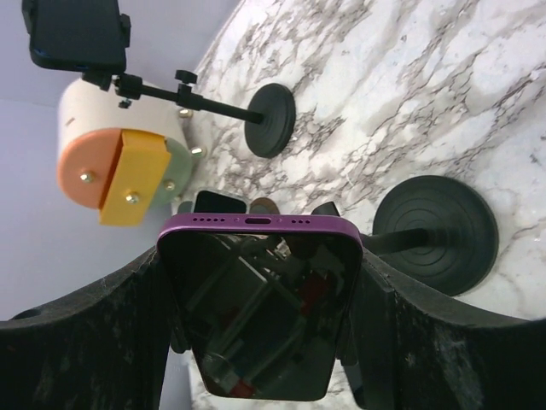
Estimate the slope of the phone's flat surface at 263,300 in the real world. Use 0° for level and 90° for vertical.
57 deg
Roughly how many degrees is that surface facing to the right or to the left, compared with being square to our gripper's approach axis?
left by 2 deg
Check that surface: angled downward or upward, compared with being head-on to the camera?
down
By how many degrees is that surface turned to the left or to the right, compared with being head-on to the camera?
left by 6 deg
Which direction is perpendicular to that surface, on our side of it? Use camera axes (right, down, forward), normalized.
[-0.05, 0.50, -0.87]
